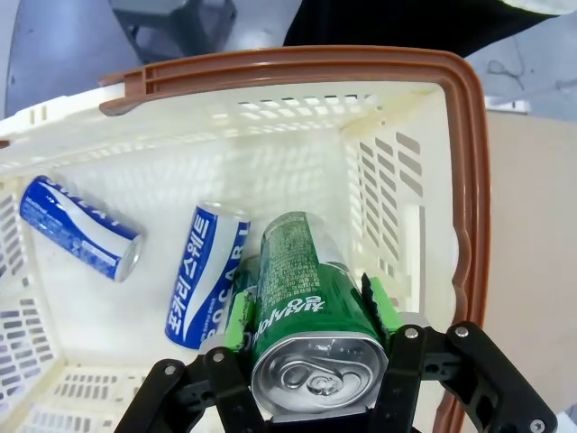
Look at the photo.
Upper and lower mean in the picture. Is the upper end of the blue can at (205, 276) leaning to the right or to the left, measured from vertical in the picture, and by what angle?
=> Right by 15 deg.
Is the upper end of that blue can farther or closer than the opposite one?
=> Closer.
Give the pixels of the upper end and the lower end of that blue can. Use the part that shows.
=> (226, 205) and (187, 347)
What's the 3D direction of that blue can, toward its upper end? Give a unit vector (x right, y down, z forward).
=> x=0.31, y=-0.94, z=-0.10
